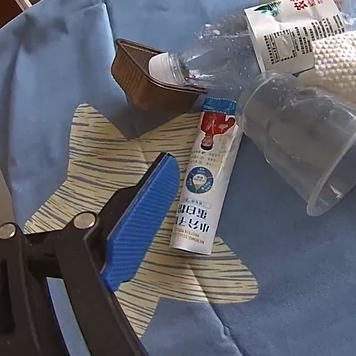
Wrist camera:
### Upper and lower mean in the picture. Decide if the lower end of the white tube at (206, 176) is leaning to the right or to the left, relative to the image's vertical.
to the left

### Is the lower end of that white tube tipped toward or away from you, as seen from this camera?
toward me

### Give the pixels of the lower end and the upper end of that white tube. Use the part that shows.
(189, 252) and (226, 99)

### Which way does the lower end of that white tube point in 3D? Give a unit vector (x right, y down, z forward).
x=-0.28, y=0.90, z=-0.32

